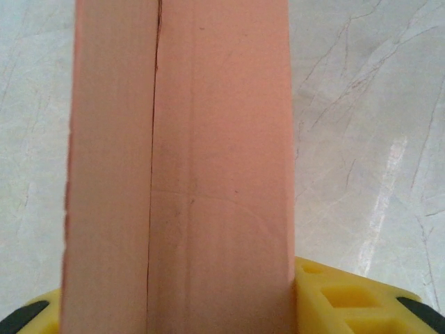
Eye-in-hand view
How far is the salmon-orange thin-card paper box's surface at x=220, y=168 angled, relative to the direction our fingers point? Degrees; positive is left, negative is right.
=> -3
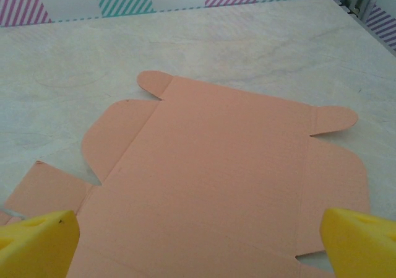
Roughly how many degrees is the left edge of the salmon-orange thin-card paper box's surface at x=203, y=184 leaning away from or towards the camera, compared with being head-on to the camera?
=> Away by 2 degrees
